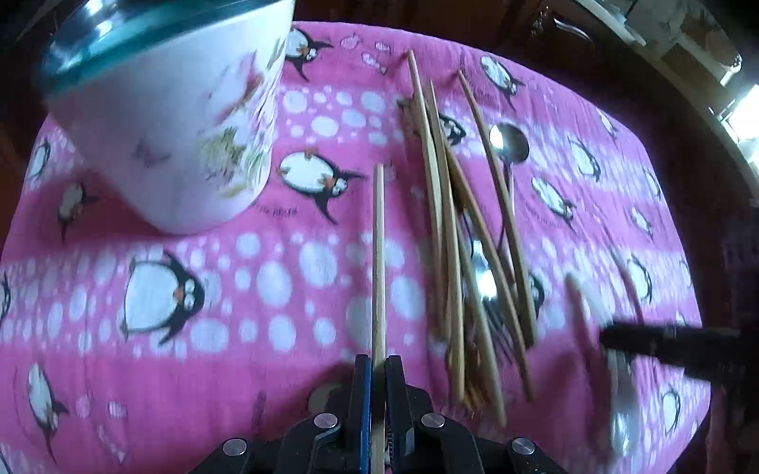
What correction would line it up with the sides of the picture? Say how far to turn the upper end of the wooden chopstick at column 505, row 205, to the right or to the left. turn it right by 15 degrees
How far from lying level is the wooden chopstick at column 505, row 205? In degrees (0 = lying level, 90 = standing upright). 7 degrees
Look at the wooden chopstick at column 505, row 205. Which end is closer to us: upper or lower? lower
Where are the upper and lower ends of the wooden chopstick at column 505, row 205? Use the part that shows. column 458, row 70 and column 530, row 346
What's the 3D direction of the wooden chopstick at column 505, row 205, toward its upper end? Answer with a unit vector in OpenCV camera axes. x=-0.04, y=-0.90, z=0.43
